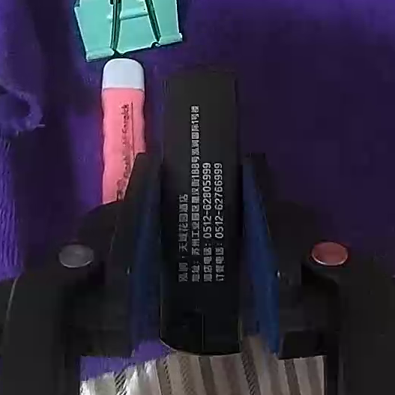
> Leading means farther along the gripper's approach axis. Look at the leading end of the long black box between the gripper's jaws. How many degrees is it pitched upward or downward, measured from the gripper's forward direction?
44 degrees up.
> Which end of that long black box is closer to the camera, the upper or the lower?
Lower.
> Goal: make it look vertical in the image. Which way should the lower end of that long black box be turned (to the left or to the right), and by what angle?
Turn it 2 degrees left.
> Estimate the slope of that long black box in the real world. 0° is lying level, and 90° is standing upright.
0 degrees.
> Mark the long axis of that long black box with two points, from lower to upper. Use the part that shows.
column 208, row 355 and column 195, row 67
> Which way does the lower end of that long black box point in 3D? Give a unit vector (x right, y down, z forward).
(0.04, 0.98, -0.21)
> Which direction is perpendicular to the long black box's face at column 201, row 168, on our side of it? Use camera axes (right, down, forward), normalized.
(0.07, -0.24, -0.97)
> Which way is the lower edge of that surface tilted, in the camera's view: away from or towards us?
Towards.
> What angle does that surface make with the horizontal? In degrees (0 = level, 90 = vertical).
7 degrees.
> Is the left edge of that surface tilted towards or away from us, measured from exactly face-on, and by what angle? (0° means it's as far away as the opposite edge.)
5 degrees towards.
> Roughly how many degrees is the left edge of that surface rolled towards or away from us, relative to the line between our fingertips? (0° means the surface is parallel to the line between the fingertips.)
4 degrees towards.
